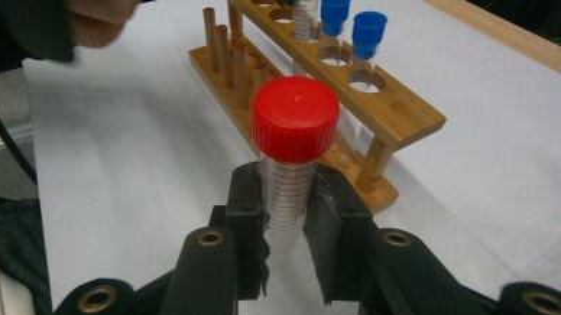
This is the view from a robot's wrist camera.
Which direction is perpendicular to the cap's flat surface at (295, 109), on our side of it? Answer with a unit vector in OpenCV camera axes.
(0.10, -0.59, -0.80)
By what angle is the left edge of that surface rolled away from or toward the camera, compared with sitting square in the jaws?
1 deg toward the camera
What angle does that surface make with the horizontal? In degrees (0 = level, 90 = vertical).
5 deg
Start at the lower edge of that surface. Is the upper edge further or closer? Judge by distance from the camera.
Further
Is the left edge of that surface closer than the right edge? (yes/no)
Yes
